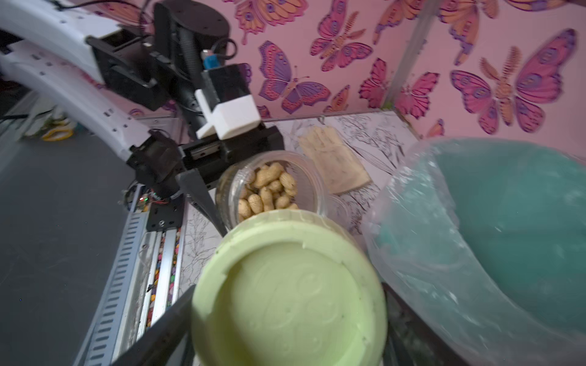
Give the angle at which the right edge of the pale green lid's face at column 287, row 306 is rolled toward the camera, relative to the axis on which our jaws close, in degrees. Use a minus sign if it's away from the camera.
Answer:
0
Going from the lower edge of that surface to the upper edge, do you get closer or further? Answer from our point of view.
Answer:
Closer.
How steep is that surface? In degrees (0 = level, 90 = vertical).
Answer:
46 degrees.
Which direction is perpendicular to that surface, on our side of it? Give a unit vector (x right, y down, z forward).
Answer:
x=0.01, y=0.13, z=-0.99
